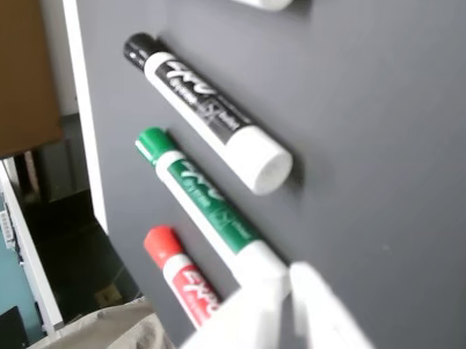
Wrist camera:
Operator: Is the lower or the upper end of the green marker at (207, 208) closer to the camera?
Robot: Lower
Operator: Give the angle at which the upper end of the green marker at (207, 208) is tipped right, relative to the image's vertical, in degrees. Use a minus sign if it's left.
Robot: -40
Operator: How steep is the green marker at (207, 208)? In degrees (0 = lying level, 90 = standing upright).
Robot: 2 degrees
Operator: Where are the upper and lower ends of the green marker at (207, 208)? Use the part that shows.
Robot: (143, 131) and (277, 291)
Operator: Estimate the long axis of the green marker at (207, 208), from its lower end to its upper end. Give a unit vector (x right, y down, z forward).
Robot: [-0.59, -0.58, 0.56]
